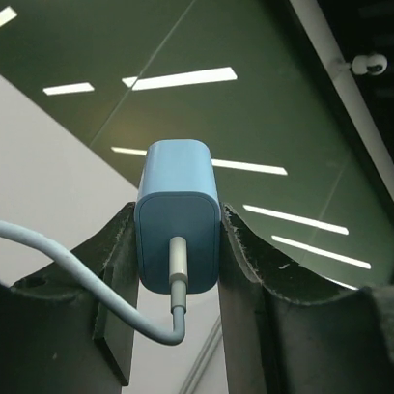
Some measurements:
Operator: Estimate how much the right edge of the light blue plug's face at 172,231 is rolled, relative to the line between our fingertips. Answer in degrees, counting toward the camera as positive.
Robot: -2
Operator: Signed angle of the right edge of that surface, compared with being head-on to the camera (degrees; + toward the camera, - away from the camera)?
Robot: -1
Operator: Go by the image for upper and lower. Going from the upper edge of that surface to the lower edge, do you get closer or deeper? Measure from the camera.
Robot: Deeper
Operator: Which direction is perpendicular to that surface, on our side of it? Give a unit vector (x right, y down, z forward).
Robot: (0.07, 0.39, -0.92)
